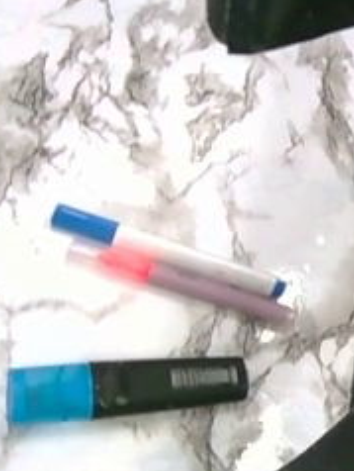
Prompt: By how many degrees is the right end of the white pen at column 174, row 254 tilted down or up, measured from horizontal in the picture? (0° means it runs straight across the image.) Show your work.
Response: Ends: right column 283, row 290; left column 52, row 214
Result: Down by 18°

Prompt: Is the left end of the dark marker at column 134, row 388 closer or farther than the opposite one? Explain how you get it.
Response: Ends: left column 6, row 398; right column 247, row 379
Axis, right to left (right, down, forward): x=-0.97, y=-0.03, z=-0.26
Result: Closer

